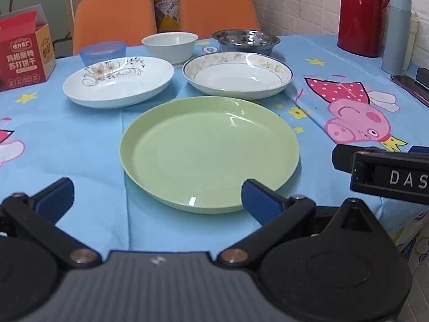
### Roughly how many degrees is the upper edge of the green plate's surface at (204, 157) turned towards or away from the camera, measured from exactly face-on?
away by 50°

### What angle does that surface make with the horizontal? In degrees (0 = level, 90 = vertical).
1°

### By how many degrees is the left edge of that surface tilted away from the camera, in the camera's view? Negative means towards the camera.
-1

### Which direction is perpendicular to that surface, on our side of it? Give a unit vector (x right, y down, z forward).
x=0.04, y=-0.75, z=-0.66

